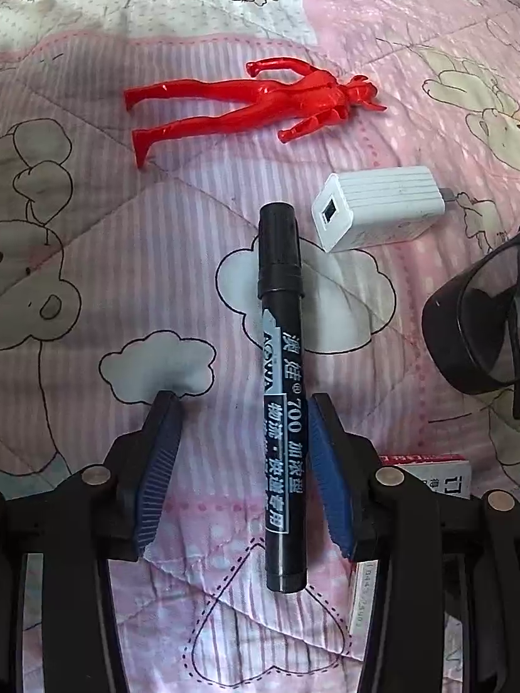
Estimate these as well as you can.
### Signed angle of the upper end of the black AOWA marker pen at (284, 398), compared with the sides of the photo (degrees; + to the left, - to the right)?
2

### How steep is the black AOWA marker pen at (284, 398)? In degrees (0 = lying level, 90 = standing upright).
1°

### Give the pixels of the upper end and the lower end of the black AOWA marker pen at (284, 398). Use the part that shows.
(274, 202) and (286, 592)

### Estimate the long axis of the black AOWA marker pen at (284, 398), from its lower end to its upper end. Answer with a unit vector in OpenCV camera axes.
(-0.03, -0.99, 0.13)

